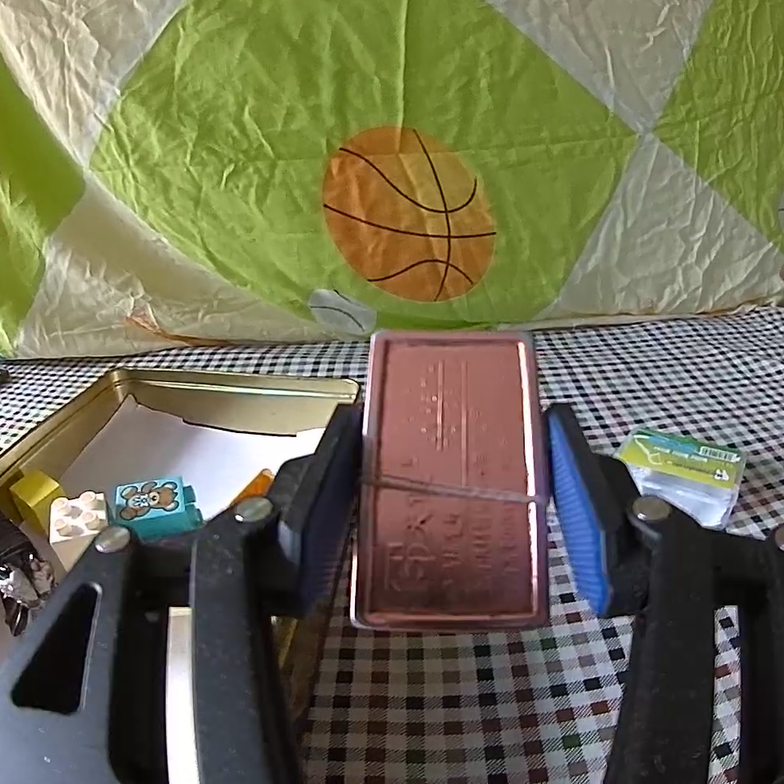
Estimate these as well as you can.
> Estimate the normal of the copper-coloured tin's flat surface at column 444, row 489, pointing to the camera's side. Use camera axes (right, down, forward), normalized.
[-0.11, -0.44, -0.89]
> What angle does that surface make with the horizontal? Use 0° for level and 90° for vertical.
35 deg.
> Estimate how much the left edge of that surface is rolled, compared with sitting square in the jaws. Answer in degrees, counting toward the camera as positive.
-1
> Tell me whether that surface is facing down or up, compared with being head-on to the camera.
Up.
